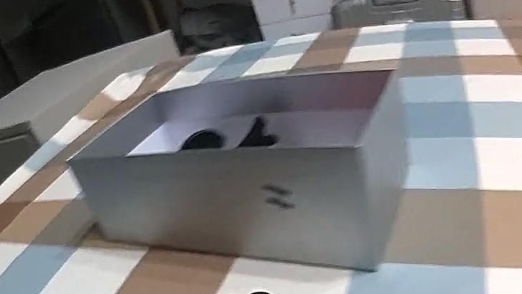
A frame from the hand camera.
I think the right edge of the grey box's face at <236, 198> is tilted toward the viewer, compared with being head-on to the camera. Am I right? yes
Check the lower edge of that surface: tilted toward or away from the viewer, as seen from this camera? away
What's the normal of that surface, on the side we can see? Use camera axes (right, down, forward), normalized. (-0.42, 0.48, -0.77)
